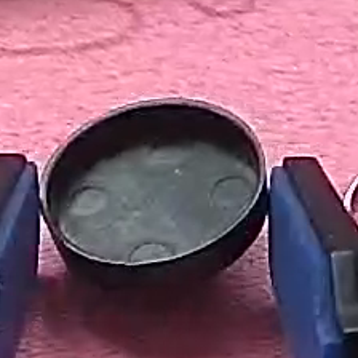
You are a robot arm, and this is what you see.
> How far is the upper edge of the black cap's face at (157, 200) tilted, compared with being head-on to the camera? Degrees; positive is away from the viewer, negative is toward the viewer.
29
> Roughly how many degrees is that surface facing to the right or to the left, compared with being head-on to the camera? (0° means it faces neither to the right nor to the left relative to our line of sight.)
Left by 6°
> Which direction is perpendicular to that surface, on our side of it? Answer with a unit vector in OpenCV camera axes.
(-0.08, -0.51, -0.86)
